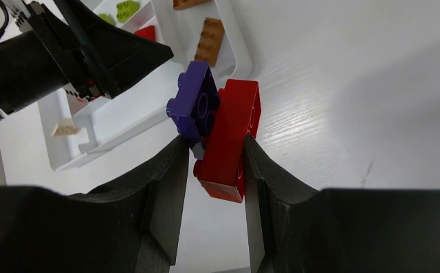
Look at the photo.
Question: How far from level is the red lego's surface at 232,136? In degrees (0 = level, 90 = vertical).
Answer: 41 deg.

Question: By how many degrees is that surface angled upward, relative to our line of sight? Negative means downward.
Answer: 27

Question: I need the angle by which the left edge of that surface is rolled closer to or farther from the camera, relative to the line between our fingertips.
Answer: Farther by 7 deg.

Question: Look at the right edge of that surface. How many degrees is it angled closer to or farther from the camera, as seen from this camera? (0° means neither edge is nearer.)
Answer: Closer by 6 deg.

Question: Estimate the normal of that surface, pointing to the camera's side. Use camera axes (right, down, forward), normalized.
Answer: x=-0.14, y=-0.45, z=-0.88

